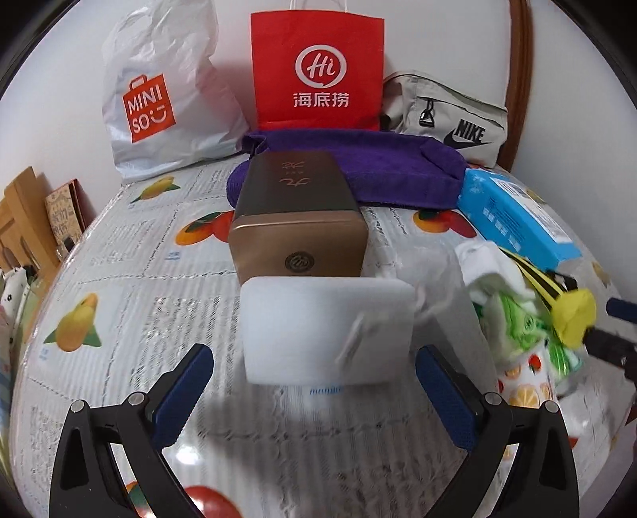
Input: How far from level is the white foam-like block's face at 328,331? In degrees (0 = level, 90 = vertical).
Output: 58°
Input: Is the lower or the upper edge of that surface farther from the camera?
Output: lower
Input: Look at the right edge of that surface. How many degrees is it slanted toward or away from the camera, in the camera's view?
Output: away by 6°
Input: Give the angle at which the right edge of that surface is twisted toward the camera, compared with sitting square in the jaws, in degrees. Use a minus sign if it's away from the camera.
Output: -2
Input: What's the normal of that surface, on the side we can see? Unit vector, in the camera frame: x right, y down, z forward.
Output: (0.06, 0.19, -0.98)
